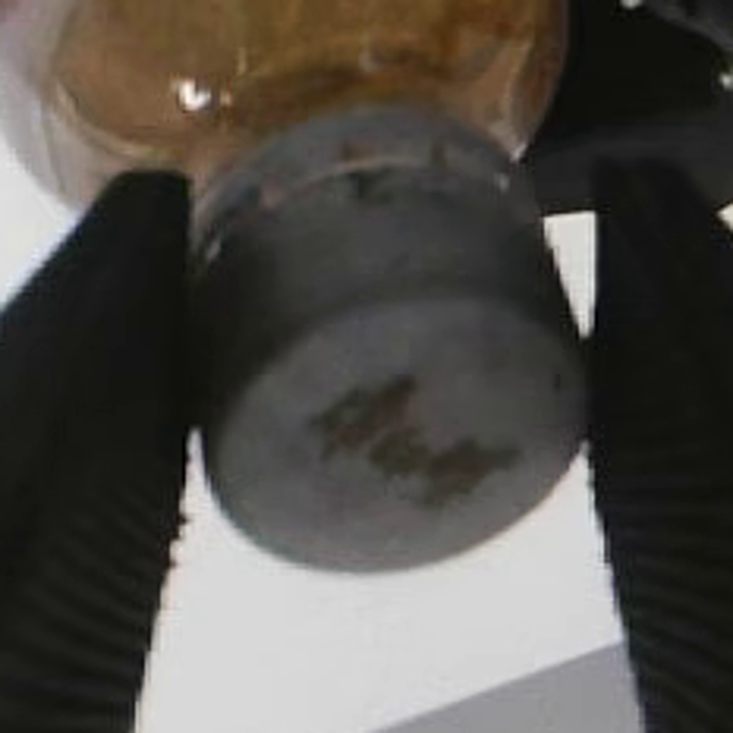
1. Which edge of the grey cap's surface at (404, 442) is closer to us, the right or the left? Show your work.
Normal (right, down, forward): (0.10, 0.60, -0.79)
Result: Left
